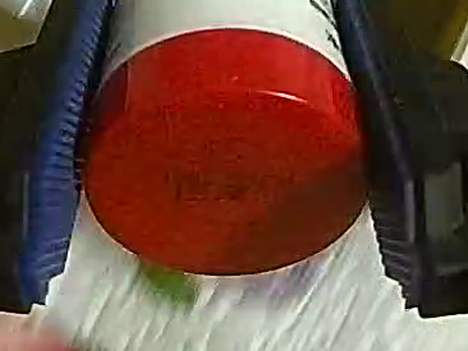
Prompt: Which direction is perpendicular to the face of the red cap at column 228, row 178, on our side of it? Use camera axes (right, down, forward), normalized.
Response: [0.02, 0.76, -0.65]

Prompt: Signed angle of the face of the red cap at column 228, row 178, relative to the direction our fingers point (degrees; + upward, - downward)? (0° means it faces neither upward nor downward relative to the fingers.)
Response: -6

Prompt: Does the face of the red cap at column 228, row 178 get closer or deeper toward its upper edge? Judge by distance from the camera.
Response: closer

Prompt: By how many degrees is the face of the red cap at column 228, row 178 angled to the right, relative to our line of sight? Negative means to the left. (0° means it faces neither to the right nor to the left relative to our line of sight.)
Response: 1

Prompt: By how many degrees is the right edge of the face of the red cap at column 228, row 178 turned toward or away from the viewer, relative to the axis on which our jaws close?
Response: 0°

